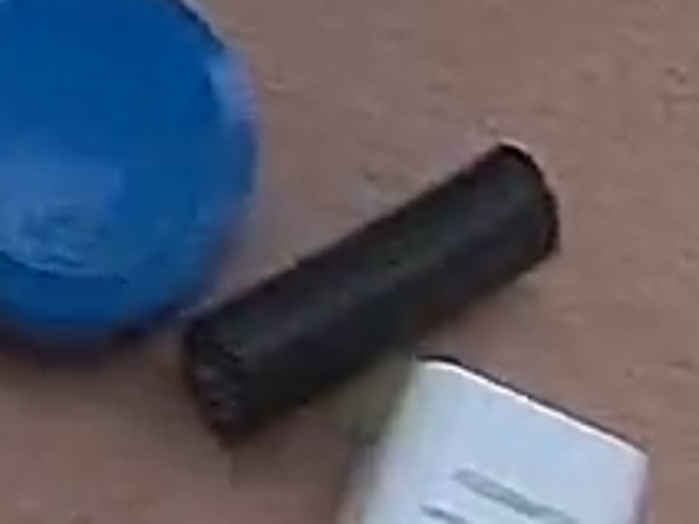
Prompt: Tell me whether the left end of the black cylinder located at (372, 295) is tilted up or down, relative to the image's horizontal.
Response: down

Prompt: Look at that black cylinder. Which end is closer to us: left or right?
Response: left

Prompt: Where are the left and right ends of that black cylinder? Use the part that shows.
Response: (189, 401) and (549, 181)

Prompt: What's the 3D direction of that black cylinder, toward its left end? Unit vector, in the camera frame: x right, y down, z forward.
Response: x=-0.79, y=0.41, z=-0.46

